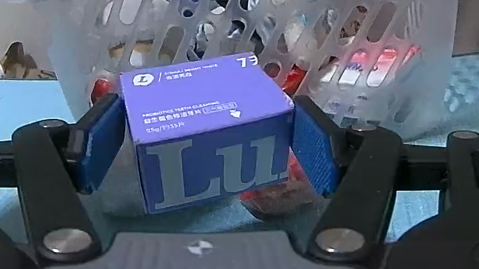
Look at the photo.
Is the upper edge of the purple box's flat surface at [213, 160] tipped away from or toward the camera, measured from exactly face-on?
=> Toward the camera
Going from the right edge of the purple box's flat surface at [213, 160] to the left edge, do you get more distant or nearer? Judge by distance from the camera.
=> Nearer
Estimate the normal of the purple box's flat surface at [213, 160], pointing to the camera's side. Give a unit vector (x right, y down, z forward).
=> [0.28, 0.55, -0.79]
